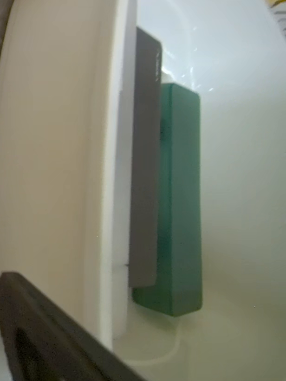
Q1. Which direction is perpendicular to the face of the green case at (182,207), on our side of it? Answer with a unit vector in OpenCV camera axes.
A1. (0.94, 0.07, -0.34)

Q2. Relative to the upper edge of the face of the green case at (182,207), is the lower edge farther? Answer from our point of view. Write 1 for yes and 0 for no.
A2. 1

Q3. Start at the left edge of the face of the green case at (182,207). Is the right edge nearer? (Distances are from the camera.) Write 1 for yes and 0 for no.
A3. 0

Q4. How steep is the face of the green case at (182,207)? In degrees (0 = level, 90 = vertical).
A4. 1°

